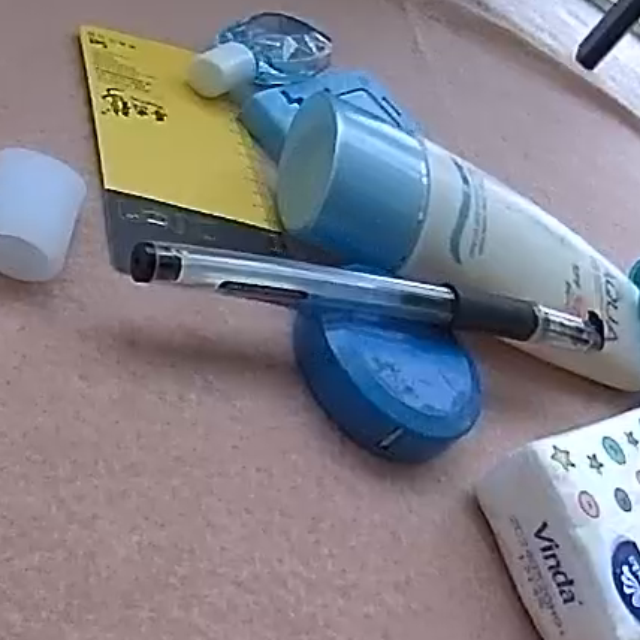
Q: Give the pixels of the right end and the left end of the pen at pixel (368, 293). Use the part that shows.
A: (603, 338) and (128, 261)
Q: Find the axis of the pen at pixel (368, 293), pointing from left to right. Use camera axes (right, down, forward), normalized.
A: (0.81, 0.09, 0.58)
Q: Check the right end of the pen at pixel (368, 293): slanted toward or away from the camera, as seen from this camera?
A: away
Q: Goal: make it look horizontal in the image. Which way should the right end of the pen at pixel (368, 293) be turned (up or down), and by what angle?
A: turn it up by 9 deg
